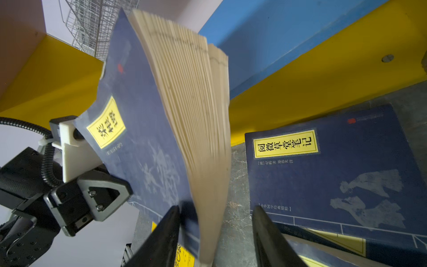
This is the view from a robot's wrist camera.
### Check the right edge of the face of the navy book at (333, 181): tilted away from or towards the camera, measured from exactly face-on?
Towards

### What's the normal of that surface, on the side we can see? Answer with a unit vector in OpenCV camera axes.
x=-0.72, y=-0.32, z=-0.62

